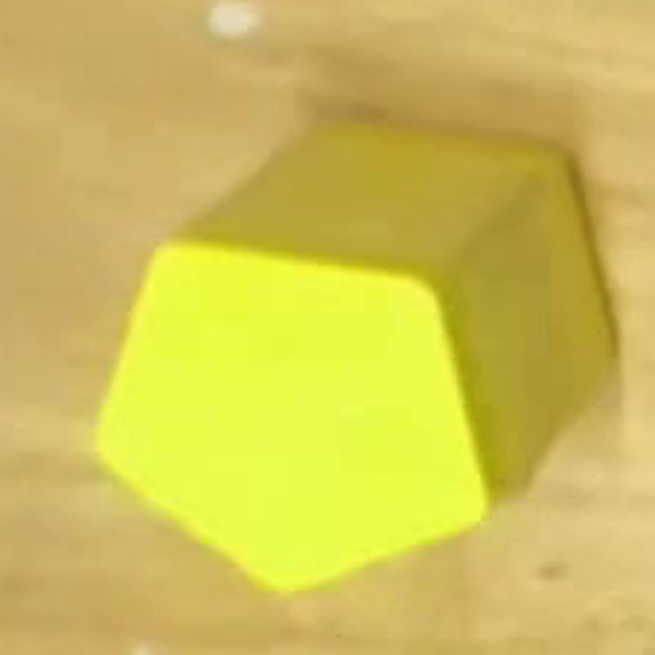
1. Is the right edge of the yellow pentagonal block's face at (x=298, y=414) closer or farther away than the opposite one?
Closer
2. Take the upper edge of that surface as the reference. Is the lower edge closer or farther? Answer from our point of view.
Farther
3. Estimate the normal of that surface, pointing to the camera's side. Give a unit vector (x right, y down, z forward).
[-0.41, 0.38, -0.83]
